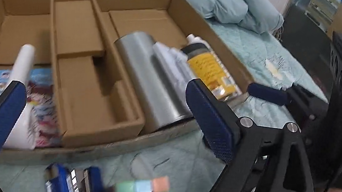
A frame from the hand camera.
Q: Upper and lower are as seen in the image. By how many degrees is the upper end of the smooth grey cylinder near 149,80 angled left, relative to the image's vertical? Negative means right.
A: 23
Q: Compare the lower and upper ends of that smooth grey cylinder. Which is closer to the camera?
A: lower
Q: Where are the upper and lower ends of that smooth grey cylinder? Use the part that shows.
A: 129,33 and 169,127
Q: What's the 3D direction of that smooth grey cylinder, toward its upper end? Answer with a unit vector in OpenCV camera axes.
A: x=-0.40, y=-0.83, z=0.39
